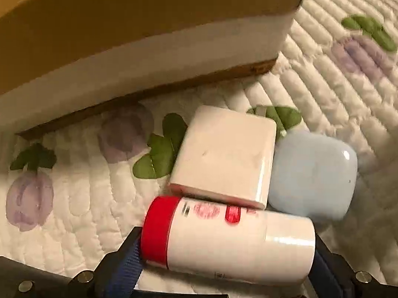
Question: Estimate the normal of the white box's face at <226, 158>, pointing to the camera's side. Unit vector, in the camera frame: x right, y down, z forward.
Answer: (-0.01, -0.52, -0.86)

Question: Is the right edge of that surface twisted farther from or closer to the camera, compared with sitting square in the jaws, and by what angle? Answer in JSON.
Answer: {"direction": "farther", "degrees": 4}

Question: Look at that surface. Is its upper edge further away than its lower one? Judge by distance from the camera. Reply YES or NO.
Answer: YES

